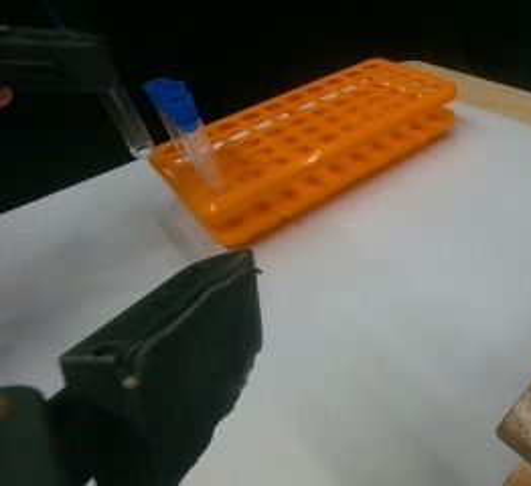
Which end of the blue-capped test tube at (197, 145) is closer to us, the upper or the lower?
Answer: Upper.
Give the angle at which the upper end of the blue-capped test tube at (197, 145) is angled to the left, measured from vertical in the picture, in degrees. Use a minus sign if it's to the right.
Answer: 24
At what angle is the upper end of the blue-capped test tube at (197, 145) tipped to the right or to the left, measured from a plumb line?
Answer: 3 degrees right.
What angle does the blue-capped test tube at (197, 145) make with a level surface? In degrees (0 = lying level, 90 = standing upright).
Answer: 84 degrees.
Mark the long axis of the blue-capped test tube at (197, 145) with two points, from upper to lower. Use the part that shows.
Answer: (174, 93) and (218, 193)
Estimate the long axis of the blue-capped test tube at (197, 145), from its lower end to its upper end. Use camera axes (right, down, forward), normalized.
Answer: x=-0.25, y=-0.70, z=-0.67
